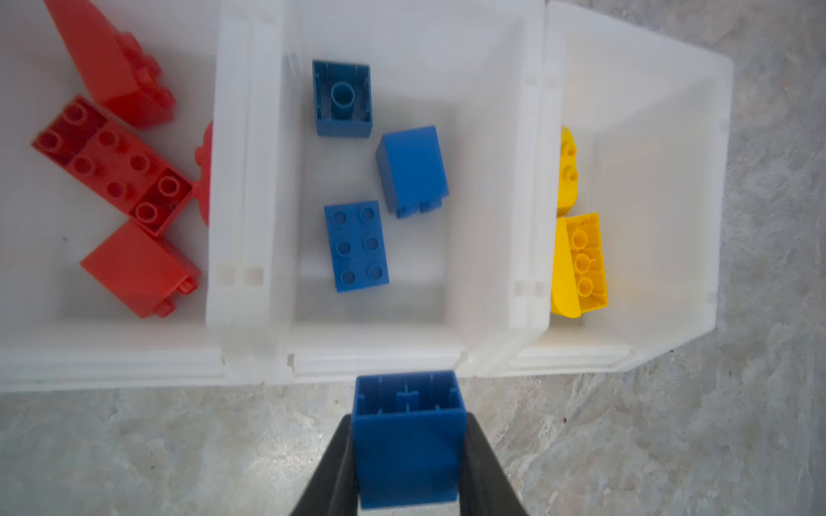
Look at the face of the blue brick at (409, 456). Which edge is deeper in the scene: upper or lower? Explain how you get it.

Normal (right, down, forward): [0.09, 0.26, -0.96]
Result: Lower

